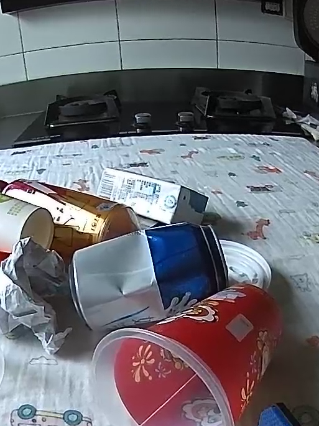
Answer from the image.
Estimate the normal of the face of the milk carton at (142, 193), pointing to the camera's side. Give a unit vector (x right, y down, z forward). [-0.52, -0.12, -0.85]
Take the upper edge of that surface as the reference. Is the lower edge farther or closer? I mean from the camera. Closer.
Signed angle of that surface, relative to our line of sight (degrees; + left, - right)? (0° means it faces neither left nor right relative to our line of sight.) 34
